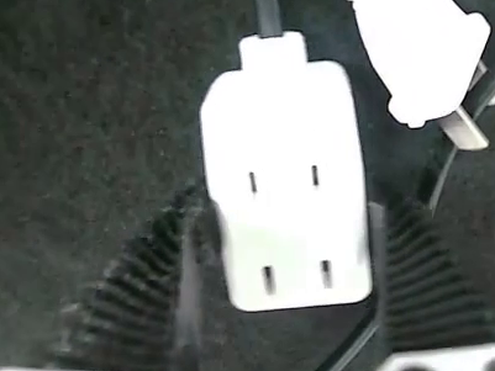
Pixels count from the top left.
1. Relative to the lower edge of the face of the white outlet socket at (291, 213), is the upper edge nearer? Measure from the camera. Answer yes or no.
Yes
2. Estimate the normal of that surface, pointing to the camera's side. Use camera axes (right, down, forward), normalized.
[-0.09, 0.47, -0.88]
